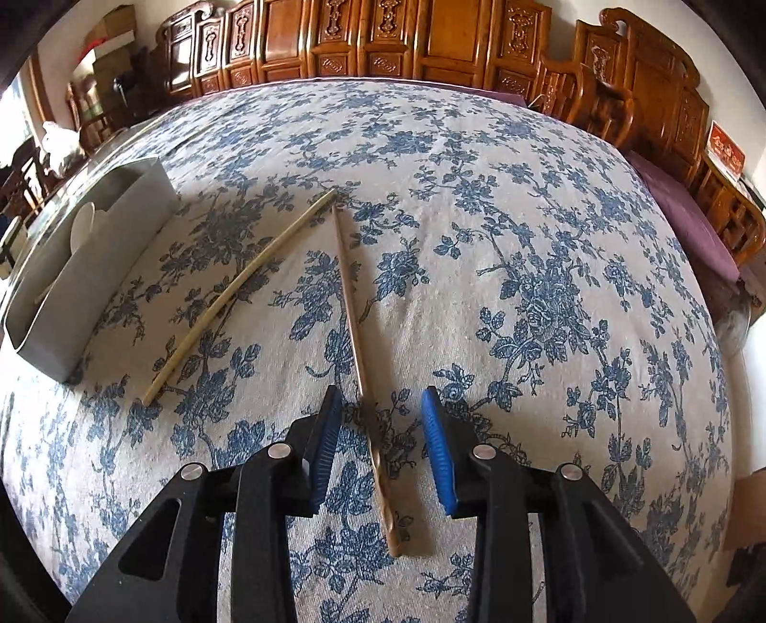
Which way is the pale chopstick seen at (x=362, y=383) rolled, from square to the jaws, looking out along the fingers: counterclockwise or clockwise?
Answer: counterclockwise
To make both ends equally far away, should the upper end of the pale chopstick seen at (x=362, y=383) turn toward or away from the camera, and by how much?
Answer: turn it toward the camera by 28°
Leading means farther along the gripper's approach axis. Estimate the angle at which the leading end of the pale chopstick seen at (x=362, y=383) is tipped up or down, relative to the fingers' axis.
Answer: up by 45°
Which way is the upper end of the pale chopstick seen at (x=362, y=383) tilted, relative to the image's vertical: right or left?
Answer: left
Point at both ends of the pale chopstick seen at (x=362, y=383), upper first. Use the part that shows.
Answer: (x=334, y=205) and (x=397, y=557)
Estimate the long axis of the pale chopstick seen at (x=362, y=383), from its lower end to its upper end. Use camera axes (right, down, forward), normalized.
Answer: x=-0.19, y=-0.83, z=0.53
